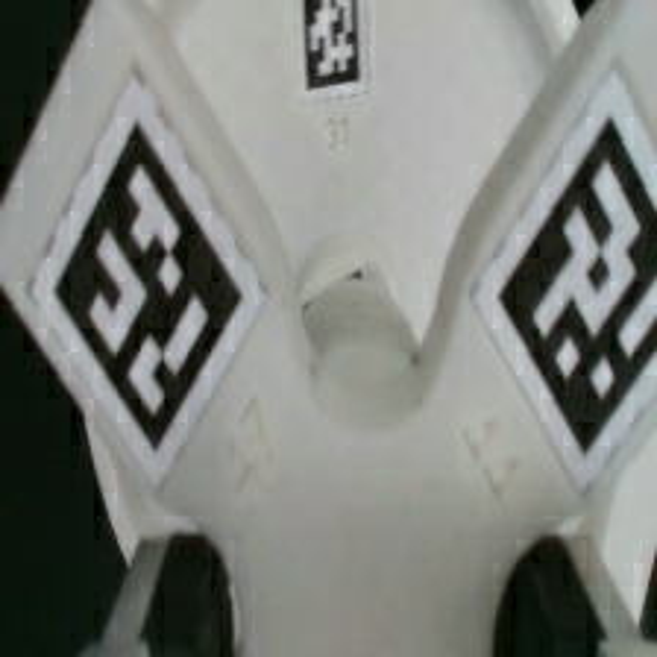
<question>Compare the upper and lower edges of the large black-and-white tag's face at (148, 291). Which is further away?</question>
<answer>the lower edge</answer>
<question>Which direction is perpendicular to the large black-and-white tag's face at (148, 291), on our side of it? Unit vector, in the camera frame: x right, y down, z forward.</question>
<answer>x=0.01, y=0.33, z=-0.94</answer>
